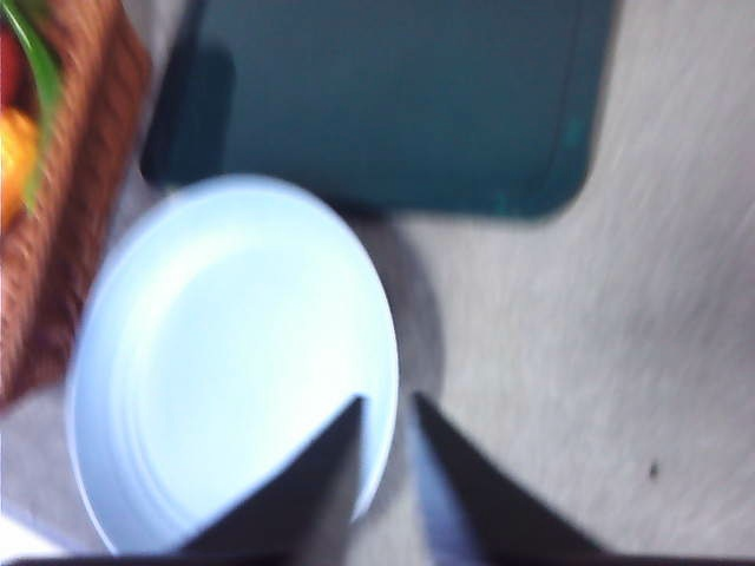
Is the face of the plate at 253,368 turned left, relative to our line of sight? yes
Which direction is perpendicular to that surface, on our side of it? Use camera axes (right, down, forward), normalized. x=-0.46, y=-0.18, z=-0.87
